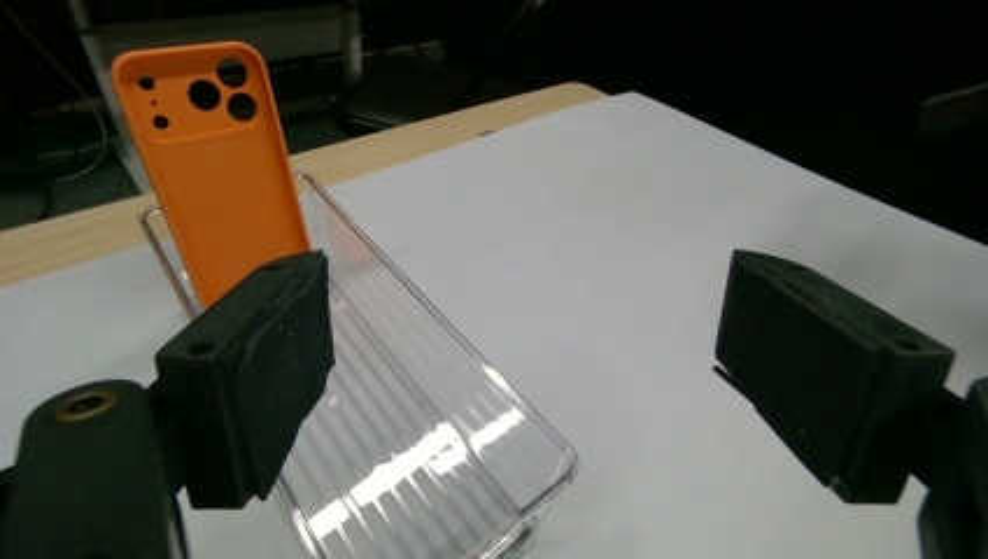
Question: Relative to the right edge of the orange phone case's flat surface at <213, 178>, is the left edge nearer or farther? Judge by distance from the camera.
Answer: nearer

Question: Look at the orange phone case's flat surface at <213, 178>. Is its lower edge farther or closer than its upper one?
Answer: farther

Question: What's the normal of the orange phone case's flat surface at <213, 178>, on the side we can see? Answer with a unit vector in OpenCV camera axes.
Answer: (0.63, 0.32, -0.71)

